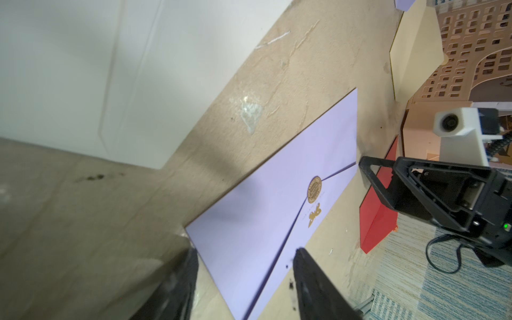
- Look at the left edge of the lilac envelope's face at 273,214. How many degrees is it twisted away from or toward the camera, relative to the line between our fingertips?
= toward by 40 deg
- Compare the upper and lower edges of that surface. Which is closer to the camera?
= upper
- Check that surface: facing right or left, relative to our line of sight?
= right
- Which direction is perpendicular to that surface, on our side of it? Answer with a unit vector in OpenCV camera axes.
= (0.67, 0.21, -0.71)
